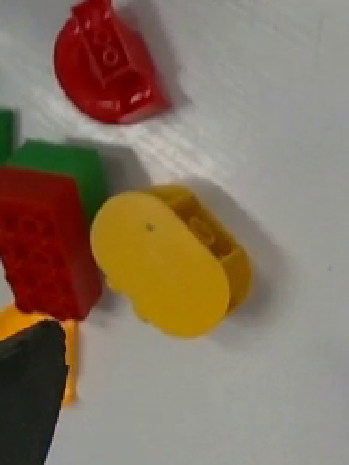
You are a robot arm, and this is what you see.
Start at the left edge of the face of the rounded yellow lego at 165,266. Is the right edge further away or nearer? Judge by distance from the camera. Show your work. Normal (right, down, forward): x=-0.36, y=0.18, z=-0.92
Result: Nearer.
